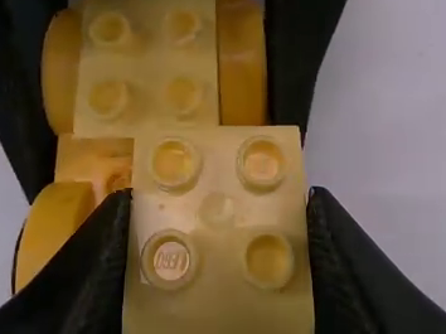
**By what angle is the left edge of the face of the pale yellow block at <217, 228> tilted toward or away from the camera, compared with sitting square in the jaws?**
0°

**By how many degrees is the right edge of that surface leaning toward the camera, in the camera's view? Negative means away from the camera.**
1

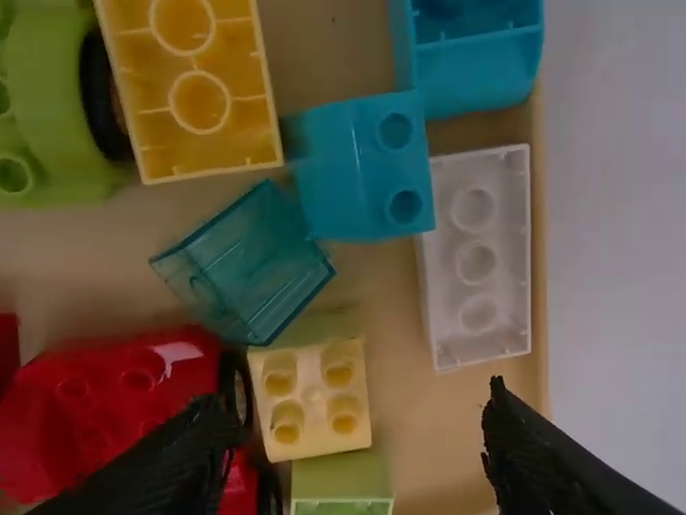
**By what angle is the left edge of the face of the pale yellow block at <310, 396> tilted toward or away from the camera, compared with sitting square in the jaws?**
9° toward

